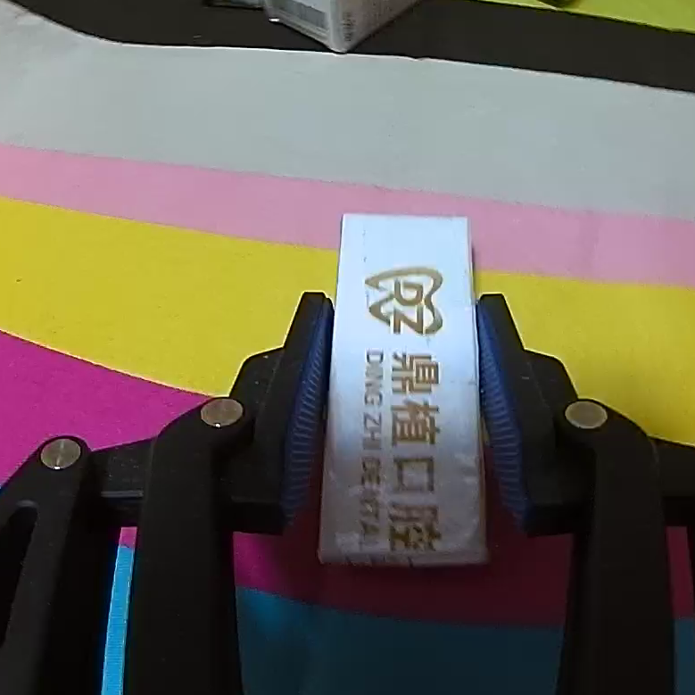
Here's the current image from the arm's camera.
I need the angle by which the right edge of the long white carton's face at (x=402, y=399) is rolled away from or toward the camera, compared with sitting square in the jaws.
1° toward the camera
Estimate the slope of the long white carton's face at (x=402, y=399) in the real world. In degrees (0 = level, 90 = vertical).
2°
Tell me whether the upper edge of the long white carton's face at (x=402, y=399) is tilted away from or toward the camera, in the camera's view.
away from the camera
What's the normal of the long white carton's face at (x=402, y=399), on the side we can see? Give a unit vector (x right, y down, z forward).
(-0.08, -0.34, -0.94)
